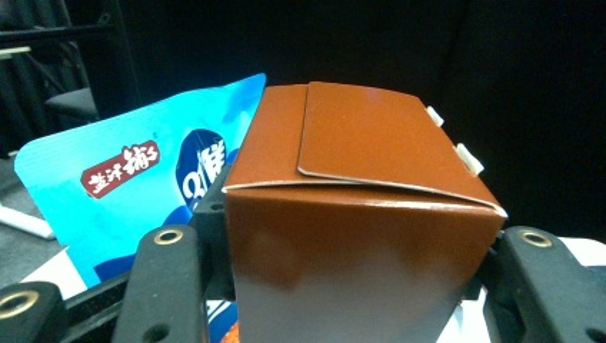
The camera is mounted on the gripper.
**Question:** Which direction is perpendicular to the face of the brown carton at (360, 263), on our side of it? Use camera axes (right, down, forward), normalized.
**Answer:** [-0.01, 0.53, -0.85]

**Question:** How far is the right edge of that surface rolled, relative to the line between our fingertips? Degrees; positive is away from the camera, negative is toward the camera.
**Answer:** -1

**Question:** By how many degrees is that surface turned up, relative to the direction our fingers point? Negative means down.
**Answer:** -15

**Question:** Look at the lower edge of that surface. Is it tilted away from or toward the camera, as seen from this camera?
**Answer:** Away.

